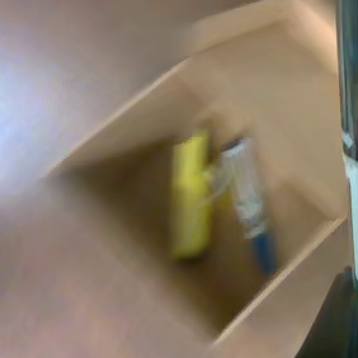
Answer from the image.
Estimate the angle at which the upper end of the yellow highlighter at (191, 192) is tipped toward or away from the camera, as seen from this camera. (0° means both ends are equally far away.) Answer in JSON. {"direction": "away", "degrees": 7}
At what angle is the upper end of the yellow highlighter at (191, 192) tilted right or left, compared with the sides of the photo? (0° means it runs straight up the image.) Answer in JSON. {"direction": "right", "degrees": 1}
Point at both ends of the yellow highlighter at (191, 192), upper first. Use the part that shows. (192, 129) and (190, 258)
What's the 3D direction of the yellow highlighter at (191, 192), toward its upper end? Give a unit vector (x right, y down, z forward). [0.00, -0.99, 0.14]
